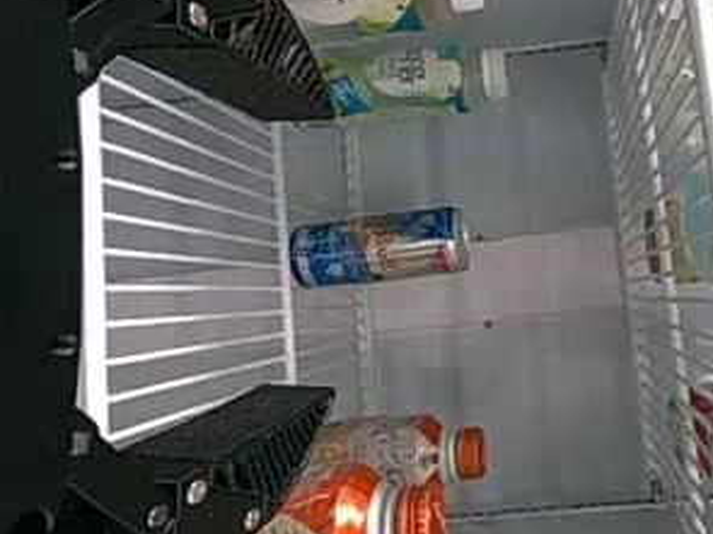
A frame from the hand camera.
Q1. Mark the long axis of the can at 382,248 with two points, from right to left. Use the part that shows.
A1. 467,234 and 291,263

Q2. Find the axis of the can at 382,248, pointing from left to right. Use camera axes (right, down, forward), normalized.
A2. (0.92, -0.15, -0.36)

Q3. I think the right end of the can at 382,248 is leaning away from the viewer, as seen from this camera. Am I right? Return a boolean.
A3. False

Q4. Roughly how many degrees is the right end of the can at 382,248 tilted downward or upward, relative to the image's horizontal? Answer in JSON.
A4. {"direction": "up", "degrees": 9}

